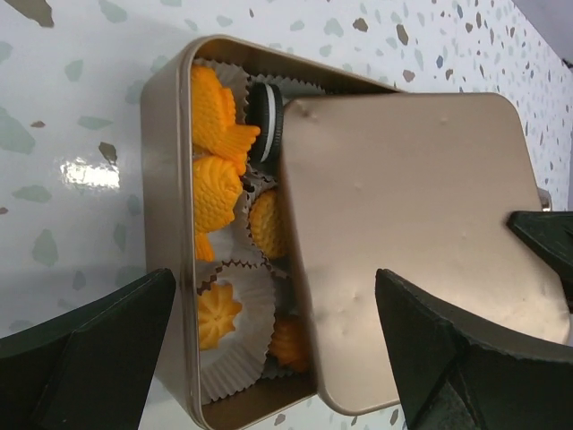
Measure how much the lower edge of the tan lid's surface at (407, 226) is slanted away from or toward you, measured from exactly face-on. 8 degrees toward
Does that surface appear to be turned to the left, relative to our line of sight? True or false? false
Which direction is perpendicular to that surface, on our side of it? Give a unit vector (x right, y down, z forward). (0.27, -0.15, -0.95)
